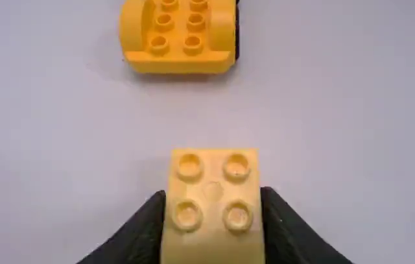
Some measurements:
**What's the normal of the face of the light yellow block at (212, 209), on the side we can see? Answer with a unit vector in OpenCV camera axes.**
[-0.04, -0.40, -0.92]

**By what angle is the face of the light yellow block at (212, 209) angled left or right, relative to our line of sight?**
1° left

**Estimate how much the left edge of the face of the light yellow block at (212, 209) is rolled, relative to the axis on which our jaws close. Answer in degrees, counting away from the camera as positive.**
1

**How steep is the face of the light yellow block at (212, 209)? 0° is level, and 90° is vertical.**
3°

